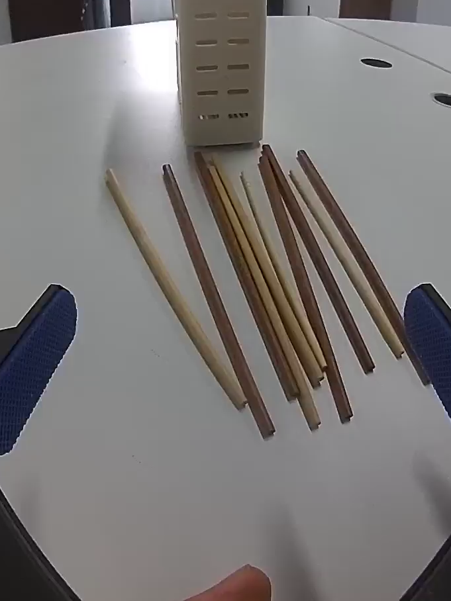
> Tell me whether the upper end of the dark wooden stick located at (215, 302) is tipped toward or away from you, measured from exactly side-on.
away
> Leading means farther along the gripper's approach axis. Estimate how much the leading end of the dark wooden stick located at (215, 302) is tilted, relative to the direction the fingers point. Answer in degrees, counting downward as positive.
-16
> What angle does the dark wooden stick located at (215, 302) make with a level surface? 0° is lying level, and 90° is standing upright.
0 degrees
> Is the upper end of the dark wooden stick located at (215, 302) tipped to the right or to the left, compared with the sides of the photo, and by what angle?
21 degrees left
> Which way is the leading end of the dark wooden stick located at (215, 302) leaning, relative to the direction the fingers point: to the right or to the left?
left
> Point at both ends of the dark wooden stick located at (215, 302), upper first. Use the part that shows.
(165, 165) and (270, 436)
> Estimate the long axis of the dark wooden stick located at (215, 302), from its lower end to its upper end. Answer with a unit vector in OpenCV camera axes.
[-0.29, -0.72, 0.63]
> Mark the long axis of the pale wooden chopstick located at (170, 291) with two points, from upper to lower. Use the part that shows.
(106, 170) and (243, 407)
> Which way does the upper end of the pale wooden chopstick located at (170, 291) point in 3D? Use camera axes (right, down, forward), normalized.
[-0.47, -0.67, 0.57]
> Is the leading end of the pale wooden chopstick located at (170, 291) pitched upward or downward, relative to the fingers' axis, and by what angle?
17 degrees up
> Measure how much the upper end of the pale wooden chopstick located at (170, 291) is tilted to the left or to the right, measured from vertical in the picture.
30 degrees left
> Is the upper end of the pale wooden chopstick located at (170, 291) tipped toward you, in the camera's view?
no
